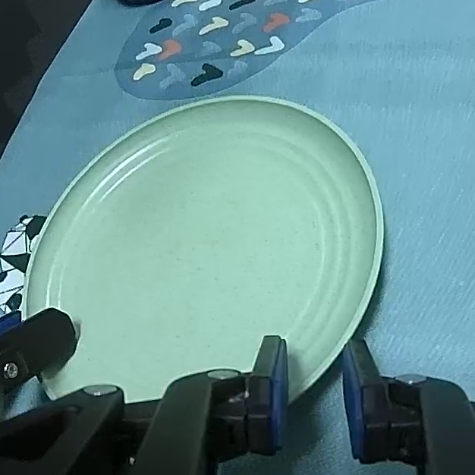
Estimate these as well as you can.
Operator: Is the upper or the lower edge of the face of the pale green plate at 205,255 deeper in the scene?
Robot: The upper edge
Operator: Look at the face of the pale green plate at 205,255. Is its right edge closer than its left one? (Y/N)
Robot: Y
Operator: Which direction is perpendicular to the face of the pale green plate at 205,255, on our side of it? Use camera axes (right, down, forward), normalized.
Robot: x=-0.36, y=-0.46, z=-0.82
